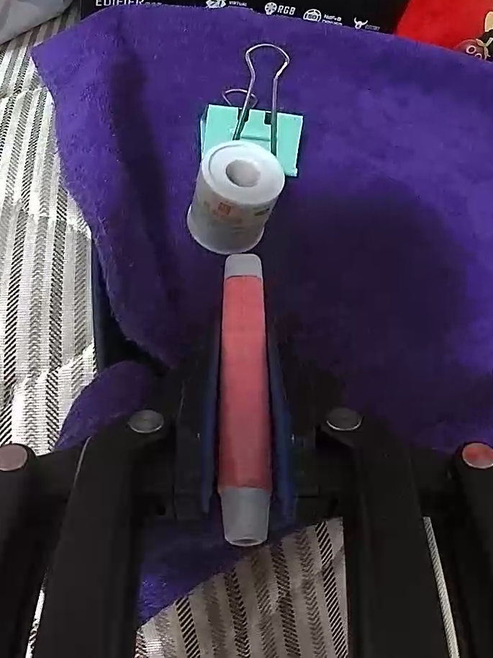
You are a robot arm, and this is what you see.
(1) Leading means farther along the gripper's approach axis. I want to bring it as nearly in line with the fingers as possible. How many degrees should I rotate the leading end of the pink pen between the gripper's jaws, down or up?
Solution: turn it down by 21°
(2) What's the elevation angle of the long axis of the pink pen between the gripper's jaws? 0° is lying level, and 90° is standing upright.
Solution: 19°
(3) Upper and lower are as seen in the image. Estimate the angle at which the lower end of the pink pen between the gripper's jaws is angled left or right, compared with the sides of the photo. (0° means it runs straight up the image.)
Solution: right by 1°
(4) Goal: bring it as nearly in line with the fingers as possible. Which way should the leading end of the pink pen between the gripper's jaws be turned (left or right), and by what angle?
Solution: 0°
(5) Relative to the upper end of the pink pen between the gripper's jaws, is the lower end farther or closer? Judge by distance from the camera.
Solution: closer
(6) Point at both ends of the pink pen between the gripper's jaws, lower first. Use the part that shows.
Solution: 246,546 and 241,254
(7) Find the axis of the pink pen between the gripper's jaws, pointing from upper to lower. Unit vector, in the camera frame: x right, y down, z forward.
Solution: x=0.02, y=0.77, z=-0.63
